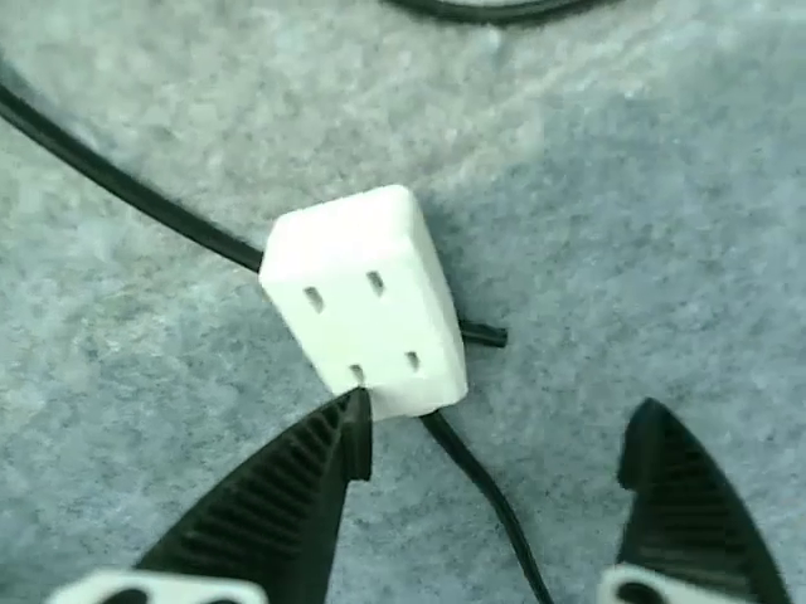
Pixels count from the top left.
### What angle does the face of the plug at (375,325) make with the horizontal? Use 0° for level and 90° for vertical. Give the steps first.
Normal (right, down, forward): [-0.05, 0.59, -0.81]
Up: [0.05, 0.44, -0.90]
Result: 12 degrees

